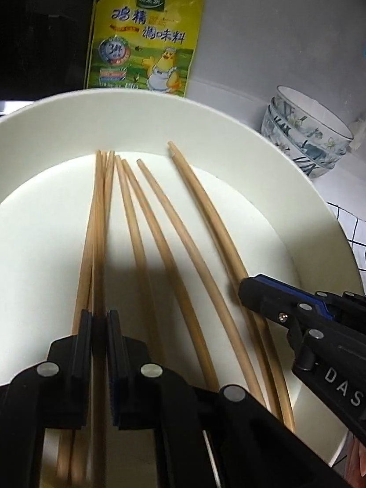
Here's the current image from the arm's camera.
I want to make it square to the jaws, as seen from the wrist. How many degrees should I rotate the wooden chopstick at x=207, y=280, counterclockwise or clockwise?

Turn it clockwise by 26 degrees.

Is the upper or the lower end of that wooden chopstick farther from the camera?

Upper.

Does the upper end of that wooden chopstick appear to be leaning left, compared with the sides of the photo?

Yes.

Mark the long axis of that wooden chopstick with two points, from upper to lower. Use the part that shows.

x=139, y=159 and x=261, y=406

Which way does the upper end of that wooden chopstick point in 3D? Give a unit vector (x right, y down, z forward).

[-0.46, -0.84, 0.29]

